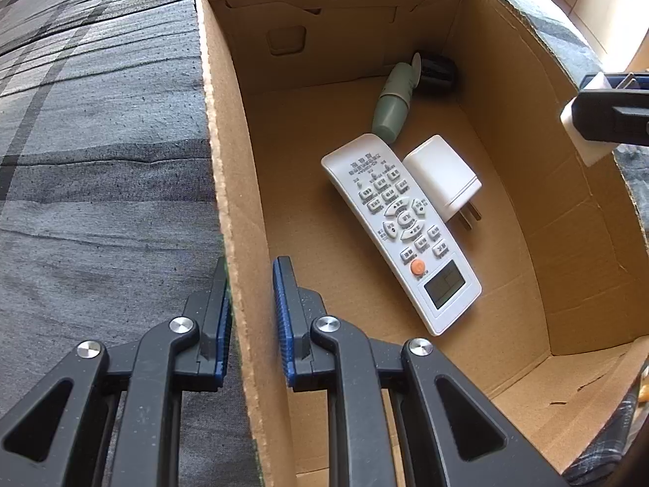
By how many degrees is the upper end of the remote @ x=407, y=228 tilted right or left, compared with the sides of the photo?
32° left
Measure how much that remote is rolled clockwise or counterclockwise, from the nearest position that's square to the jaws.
34° counterclockwise
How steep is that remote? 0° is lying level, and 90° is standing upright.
6°
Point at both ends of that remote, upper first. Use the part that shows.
x=346, y=139 and x=459, y=322
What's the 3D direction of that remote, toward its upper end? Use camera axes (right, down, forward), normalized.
x=-0.52, y=-0.85, z=0.08
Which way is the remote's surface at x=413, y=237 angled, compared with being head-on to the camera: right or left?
right
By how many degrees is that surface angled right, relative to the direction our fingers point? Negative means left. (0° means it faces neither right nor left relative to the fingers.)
-6
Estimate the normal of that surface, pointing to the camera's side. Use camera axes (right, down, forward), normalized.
x=0.17, y=-0.20, z=-0.97
